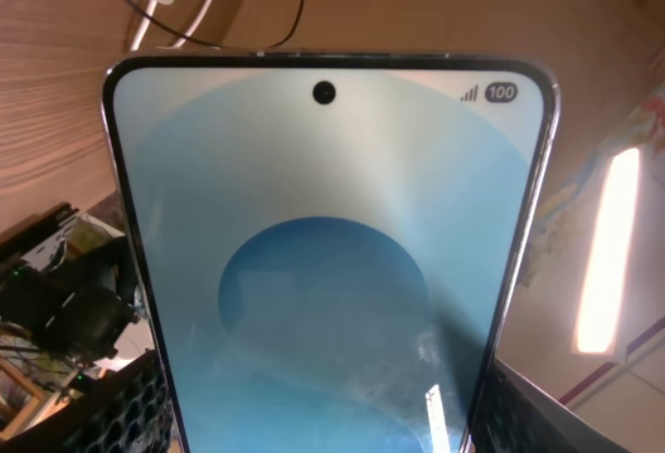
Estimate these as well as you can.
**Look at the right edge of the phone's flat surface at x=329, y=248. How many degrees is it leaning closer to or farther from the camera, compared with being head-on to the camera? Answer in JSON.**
{"direction": "none", "degrees": 0}

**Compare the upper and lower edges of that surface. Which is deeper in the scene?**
Lower.

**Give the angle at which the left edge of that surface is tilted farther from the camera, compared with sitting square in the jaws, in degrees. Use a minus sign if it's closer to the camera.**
1

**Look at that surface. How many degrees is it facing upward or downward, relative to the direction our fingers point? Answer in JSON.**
{"direction": "up", "degrees": 2}

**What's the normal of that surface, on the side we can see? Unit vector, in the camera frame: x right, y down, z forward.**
x=0.00, y=0.41, z=-0.91

